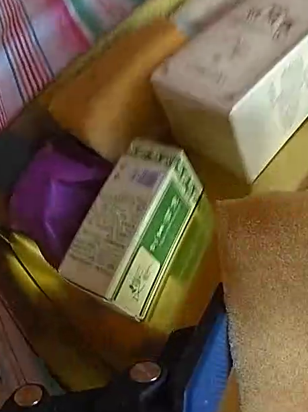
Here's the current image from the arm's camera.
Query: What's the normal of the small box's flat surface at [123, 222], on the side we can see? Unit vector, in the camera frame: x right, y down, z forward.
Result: x=-0.38, y=-0.49, z=-0.79
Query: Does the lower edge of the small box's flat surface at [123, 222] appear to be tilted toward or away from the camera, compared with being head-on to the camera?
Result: toward
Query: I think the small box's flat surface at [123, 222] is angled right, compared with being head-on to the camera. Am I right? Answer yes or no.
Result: no
